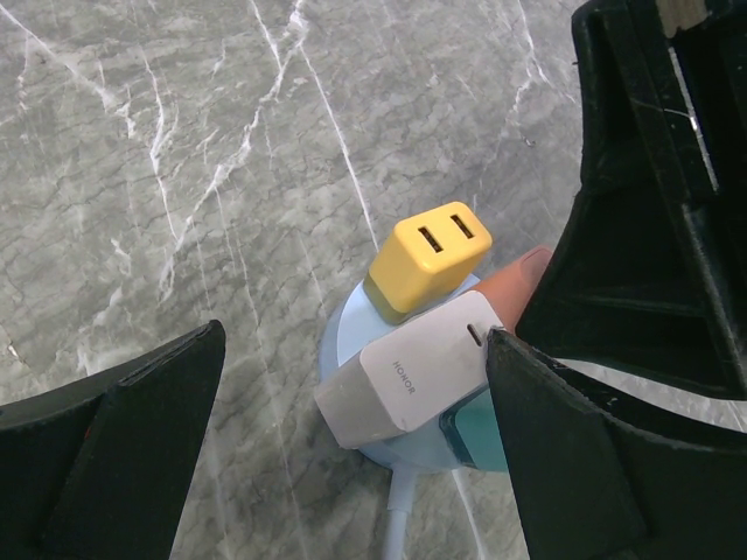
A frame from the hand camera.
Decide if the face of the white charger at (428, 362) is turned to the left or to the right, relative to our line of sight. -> right
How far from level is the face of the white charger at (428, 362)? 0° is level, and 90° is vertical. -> 2°
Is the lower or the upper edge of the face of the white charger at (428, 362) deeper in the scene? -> the upper edge
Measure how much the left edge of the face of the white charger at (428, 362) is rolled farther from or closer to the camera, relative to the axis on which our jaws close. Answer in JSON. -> {"direction": "closer", "degrees": 19}
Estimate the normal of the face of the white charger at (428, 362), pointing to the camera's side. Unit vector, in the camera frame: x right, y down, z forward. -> x=0.33, y=-0.41, z=-0.85
